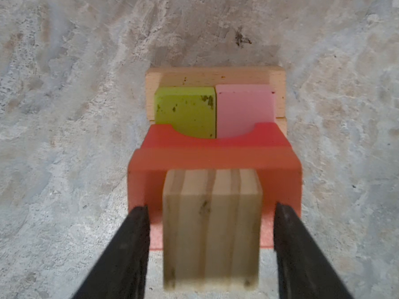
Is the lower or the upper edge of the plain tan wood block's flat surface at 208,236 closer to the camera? Upper.
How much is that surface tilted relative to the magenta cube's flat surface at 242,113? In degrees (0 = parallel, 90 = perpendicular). 10°.
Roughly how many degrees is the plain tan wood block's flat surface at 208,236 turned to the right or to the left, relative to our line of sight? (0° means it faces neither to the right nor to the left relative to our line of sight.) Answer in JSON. {"direction": "none", "degrees": 0}
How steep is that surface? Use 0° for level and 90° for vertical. 12°.
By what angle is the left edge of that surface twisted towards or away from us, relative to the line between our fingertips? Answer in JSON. {"direction": "none", "degrees": 0}
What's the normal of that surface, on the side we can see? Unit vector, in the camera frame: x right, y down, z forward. x=-0.03, y=0.21, z=-0.98
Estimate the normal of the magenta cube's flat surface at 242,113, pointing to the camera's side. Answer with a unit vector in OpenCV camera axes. x=0.02, y=0.04, z=-1.00
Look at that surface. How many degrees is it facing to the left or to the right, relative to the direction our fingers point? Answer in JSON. {"direction": "right", "degrees": 3}
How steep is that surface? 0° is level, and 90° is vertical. 21°.
